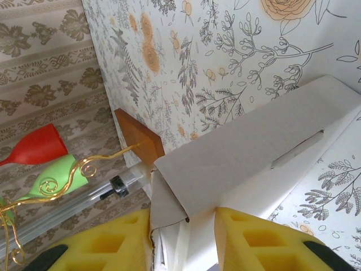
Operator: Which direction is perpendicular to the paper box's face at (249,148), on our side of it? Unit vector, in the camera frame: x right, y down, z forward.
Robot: [0.11, -0.55, -0.83]
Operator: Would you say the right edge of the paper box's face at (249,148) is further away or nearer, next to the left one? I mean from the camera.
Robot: Further away.
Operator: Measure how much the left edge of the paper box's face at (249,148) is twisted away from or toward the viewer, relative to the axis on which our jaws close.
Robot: 7 deg toward.
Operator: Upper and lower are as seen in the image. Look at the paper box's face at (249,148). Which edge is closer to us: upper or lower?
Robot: Lower.
